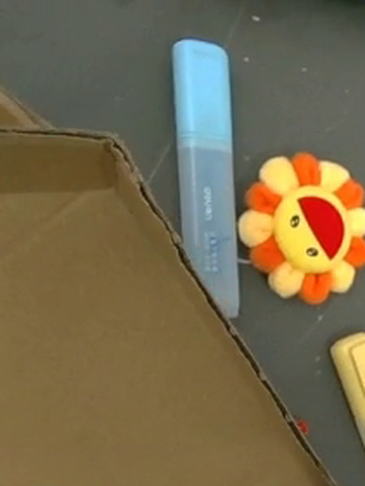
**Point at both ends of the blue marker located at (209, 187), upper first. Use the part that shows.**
(200, 40) and (218, 318)

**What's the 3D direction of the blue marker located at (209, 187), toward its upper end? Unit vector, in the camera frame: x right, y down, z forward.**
[-0.03, -0.99, 0.15]

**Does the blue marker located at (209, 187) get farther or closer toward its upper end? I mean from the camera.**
farther

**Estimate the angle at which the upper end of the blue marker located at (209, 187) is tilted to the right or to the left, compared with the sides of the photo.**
left by 4 degrees

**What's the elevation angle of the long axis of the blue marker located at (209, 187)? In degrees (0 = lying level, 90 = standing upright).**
3 degrees

